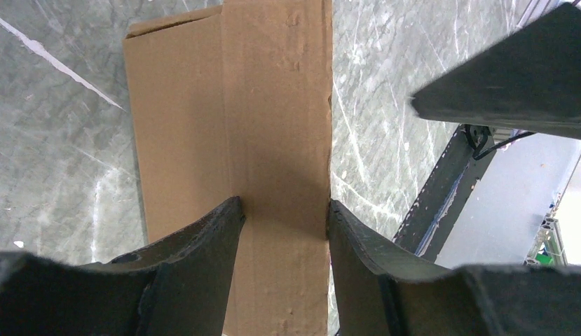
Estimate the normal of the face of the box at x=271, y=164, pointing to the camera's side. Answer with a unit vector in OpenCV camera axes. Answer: [-0.25, 0.16, -0.95]
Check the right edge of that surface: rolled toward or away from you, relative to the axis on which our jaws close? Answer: Toward
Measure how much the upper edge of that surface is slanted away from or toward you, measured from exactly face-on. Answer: Toward by 9 degrees
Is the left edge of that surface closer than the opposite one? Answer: Nope
